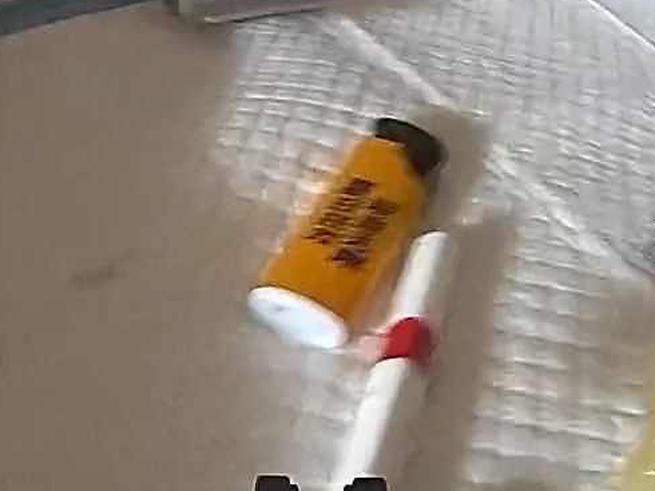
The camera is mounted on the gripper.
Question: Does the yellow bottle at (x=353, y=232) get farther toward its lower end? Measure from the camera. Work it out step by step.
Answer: Ends: lower (x=288, y=338); upper (x=419, y=125)
Axis, upper to lower (right, down, forward): (-0.40, 0.62, -0.67)
Result: no

